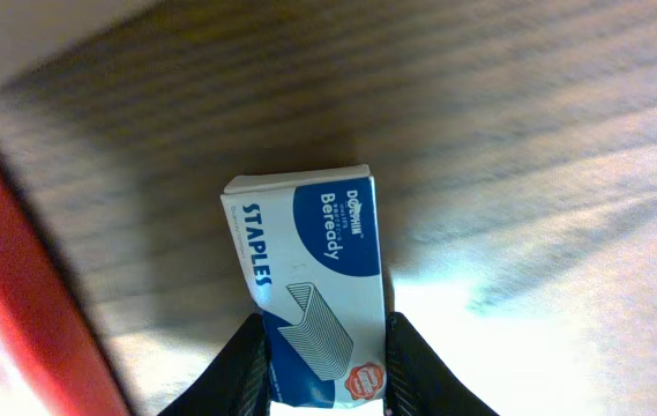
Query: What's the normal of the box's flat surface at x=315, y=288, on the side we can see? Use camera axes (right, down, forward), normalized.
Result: (0.03, 0.27, -0.96)
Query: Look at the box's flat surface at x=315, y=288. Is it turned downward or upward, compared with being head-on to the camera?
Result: Down
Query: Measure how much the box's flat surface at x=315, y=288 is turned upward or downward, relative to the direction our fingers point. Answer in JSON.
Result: {"direction": "up", "degrees": 9}
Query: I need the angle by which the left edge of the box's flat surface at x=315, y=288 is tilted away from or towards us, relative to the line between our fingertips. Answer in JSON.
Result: {"direction": "towards", "degrees": 2}
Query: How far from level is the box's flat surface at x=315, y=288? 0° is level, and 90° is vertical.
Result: 0 degrees
